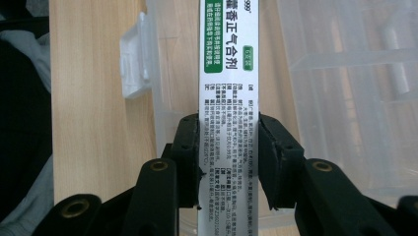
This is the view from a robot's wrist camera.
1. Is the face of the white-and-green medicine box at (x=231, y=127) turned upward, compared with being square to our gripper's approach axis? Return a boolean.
true
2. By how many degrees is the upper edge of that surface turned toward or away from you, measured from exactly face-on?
0°
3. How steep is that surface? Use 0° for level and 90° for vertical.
7°
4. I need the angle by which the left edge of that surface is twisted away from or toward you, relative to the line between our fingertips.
1° toward
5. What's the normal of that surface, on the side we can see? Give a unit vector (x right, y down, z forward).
[0.02, -0.03, -1.00]
